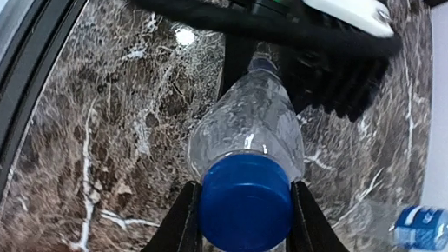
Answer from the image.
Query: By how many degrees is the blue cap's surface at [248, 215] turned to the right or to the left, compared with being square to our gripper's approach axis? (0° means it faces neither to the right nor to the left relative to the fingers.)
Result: 0°.
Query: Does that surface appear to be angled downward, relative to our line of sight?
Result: Yes.
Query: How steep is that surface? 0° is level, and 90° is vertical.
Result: 32°.
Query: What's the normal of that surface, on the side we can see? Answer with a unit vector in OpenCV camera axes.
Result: (-0.07, 0.25, -0.97)
